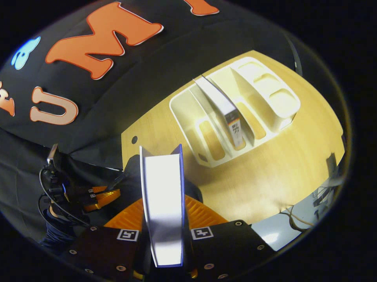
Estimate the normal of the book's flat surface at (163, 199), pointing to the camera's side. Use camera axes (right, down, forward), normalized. [0.12, -0.23, -0.97]
